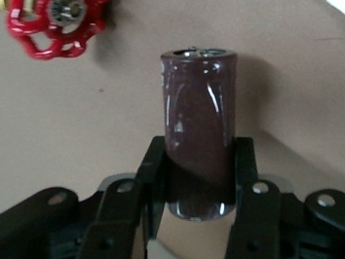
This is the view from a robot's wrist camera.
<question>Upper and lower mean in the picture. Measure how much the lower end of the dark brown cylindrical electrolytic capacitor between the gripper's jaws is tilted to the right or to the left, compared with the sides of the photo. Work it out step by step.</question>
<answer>Ends: lower column 199, row 220; upper column 198, row 48
Result: 0°</answer>
